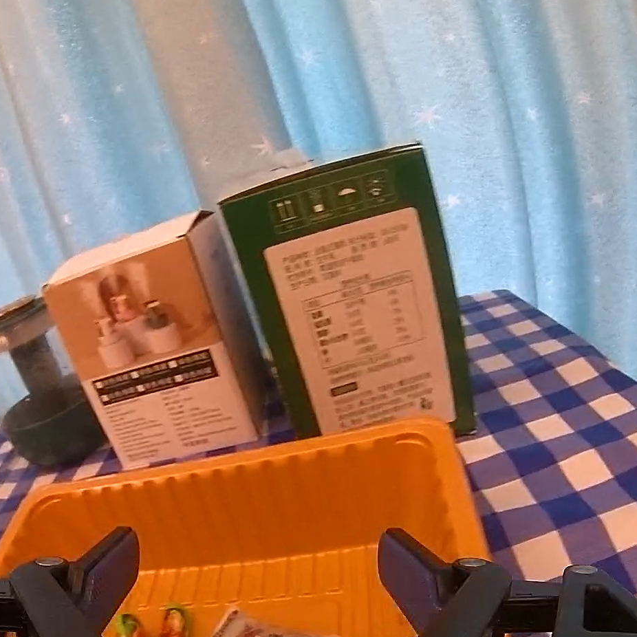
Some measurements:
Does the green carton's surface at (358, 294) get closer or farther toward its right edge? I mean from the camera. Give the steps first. Normal (right, down, forward): [0.15, 0.29, -0.94]
Result: Farther
